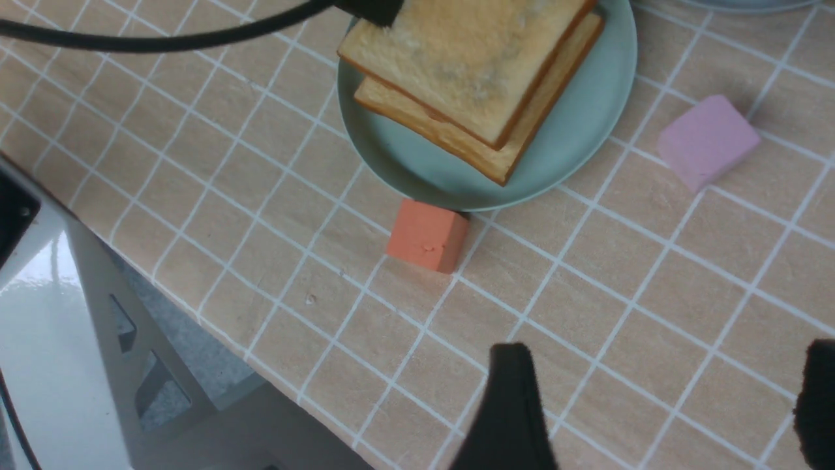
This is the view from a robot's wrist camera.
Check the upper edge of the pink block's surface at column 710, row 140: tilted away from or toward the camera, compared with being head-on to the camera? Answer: Away from the camera
